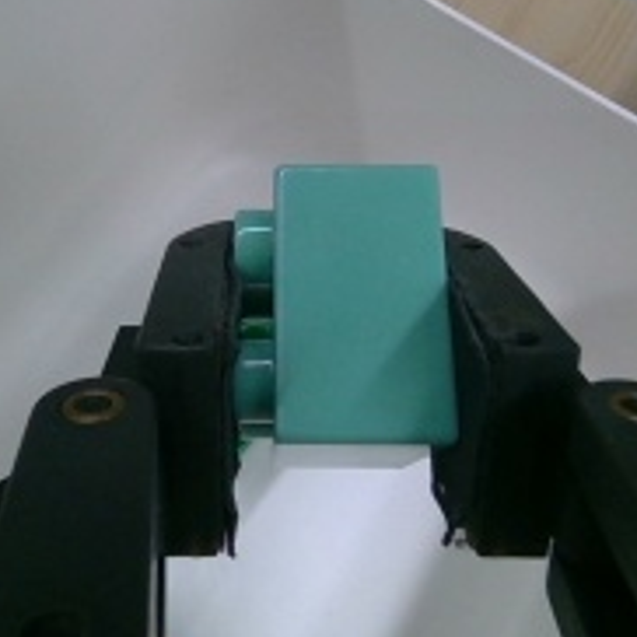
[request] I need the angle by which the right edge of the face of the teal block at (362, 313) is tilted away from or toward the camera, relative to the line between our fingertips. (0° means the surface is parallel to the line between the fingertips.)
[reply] toward the camera by 4 degrees
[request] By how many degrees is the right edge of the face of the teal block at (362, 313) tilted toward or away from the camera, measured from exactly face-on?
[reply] away from the camera by 4 degrees
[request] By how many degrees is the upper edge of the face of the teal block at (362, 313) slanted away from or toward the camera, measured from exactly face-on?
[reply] away from the camera by 16 degrees
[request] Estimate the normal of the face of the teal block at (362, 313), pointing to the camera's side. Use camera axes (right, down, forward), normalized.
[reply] (0.01, -0.27, -0.96)
